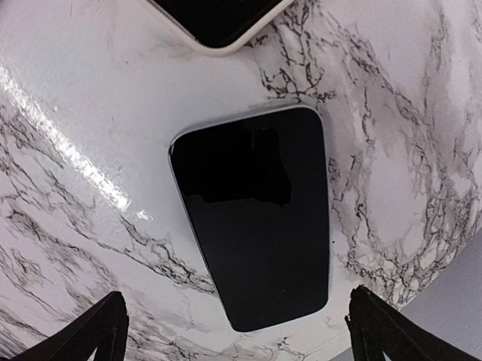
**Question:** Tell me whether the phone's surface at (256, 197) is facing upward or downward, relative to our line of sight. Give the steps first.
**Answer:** Normal (right, down, forward): x=0.16, y=0.42, z=-0.89
Result: down

